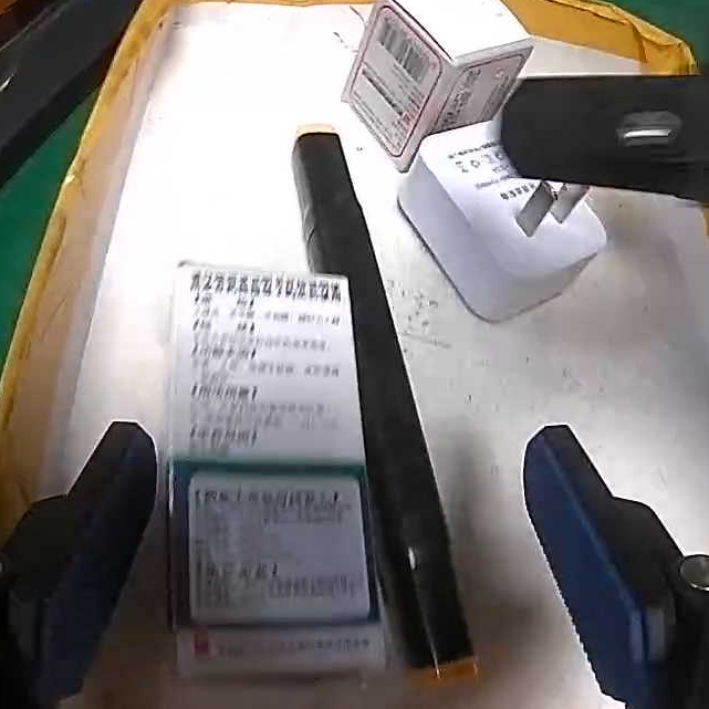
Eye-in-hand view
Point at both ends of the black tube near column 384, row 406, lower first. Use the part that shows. column 447, row 681 and column 319, row 128
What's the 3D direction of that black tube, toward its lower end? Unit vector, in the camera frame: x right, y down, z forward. x=0.20, y=0.90, z=-0.38
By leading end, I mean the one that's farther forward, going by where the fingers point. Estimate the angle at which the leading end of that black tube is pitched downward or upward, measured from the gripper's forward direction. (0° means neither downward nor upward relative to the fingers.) upward by 43 degrees
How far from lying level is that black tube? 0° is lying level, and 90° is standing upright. 1 degree
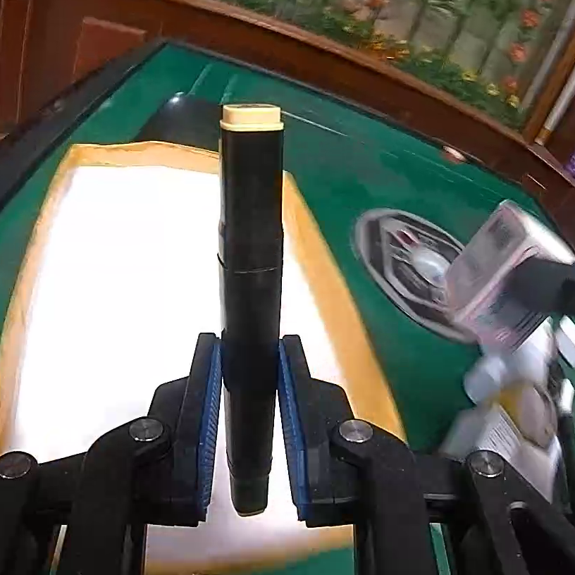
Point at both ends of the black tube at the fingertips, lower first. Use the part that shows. column 250, row 515 and column 252, row 104
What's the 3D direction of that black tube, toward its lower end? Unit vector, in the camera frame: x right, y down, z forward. x=-0.04, y=0.85, z=0.53
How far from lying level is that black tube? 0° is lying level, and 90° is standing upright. 67 degrees
